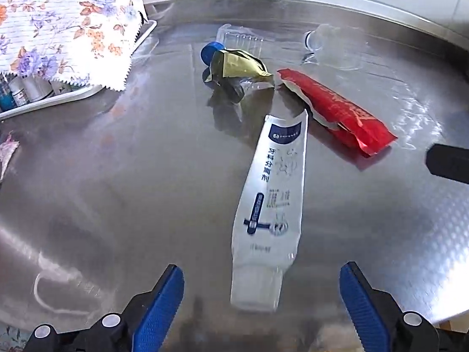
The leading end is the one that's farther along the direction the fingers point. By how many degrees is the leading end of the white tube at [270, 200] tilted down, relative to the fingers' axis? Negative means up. -34
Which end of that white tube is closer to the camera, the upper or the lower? lower
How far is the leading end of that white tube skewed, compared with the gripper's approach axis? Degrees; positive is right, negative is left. 12
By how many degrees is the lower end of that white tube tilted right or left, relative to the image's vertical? 11° left
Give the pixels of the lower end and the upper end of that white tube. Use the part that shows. [248, 311] and [291, 89]
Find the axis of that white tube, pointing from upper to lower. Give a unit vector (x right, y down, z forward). [-0.24, 0.69, -0.69]
